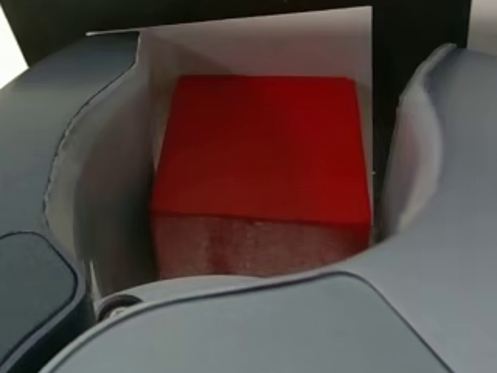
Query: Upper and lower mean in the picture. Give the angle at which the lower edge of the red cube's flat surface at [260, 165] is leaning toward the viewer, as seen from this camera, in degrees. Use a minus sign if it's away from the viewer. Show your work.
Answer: Normal (right, down, forward): (-0.02, -0.63, -0.78)
Result: 41
